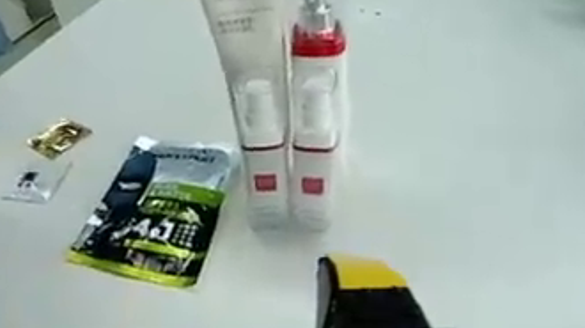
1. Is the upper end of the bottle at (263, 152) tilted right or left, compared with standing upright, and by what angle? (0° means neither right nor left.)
0 degrees.
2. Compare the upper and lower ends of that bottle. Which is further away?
Lower.
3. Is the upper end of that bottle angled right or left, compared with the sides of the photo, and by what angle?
Left by 6 degrees.
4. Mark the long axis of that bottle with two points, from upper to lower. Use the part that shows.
(254, 79) and (269, 225)
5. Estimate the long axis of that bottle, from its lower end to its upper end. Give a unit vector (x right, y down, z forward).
[-0.05, -0.80, -0.60]
